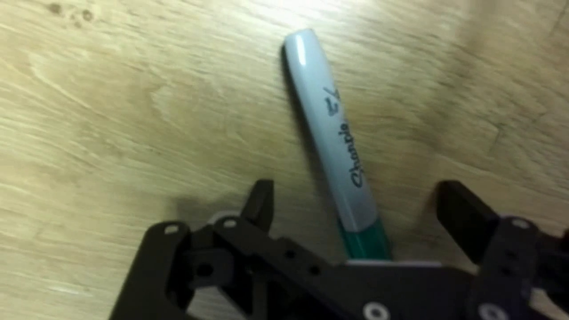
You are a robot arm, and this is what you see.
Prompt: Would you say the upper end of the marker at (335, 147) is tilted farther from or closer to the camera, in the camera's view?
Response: closer

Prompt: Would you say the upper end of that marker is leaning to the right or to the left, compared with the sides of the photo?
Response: left

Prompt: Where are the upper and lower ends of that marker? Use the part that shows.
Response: (296, 31) and (375, 263)

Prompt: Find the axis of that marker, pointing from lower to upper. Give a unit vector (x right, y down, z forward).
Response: [-0.35, -0.90, -0.27]

